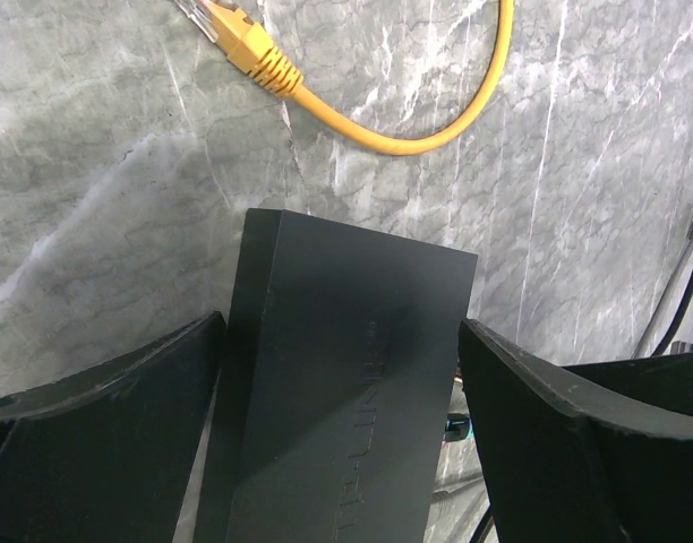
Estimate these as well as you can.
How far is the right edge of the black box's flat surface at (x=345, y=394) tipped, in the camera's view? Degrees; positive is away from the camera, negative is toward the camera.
41
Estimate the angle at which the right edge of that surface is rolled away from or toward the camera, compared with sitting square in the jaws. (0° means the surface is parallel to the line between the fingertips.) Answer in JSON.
{"direction": "away", "degrees": 40}
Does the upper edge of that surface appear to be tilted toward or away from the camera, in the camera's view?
toward
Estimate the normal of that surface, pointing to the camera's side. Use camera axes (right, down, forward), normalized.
[0.62, 0.14, -0.77]
